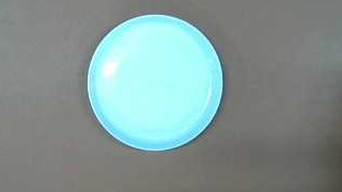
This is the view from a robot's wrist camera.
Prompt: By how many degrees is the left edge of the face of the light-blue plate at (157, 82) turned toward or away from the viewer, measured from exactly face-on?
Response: Toward by 1°.

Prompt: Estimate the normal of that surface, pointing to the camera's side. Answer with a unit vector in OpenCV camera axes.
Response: x=0.05, y=0.02, z=-1.00

